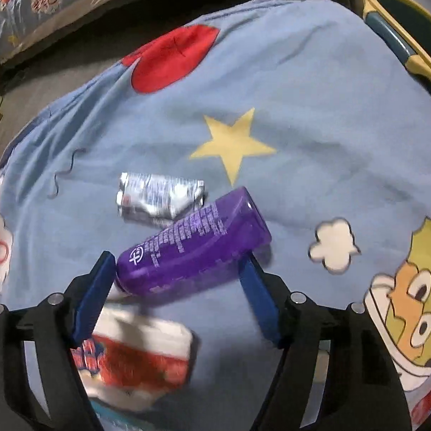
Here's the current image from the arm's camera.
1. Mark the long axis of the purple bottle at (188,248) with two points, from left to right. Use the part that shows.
(115,282) and (258,210)
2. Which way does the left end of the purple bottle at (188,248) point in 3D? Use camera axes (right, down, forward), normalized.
[-0.87, 0.48, 0.11]
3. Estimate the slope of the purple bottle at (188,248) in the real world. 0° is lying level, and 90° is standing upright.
0 degrees.
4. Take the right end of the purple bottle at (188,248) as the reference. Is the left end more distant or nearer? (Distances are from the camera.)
More distant.
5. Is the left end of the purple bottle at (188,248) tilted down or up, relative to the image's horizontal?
Down.
